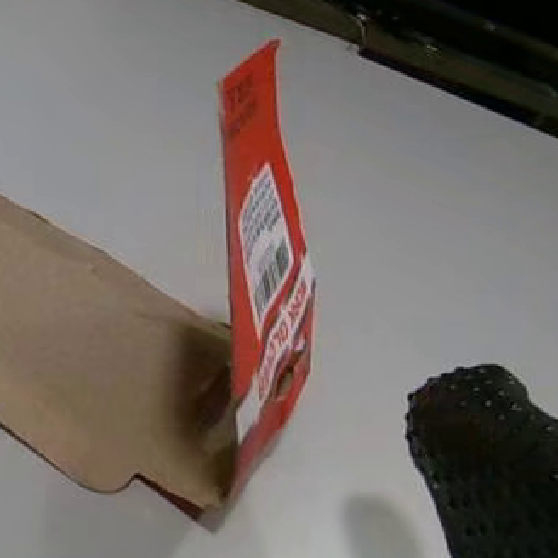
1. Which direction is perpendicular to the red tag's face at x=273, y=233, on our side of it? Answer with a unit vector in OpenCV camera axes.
x=0.95, y=-0.03, z=-0.32
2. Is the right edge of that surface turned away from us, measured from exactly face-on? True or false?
True.
